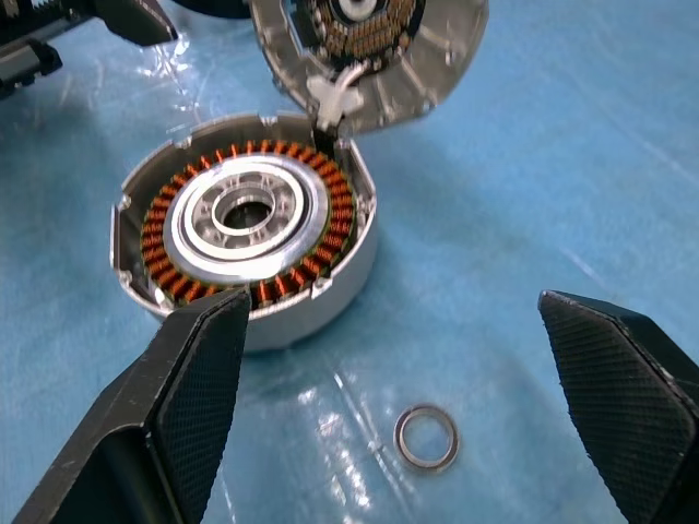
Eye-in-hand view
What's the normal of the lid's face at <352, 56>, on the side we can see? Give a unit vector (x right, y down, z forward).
x=-0.42, y=0.31, z=-0.85
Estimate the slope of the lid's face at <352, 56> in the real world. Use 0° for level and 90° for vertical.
57°.
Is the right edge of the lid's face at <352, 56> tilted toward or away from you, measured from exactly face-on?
Toward.
